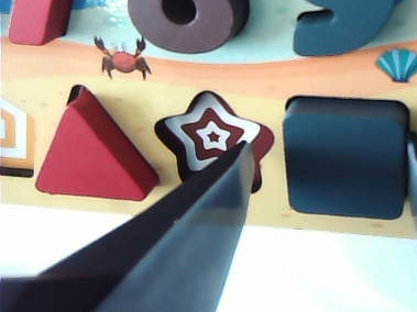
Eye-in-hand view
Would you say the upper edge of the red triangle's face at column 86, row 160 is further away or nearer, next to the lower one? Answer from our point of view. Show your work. Normal (right, down, forward): x=-0.36, y=0.51, z=-0.78
Result: nearer
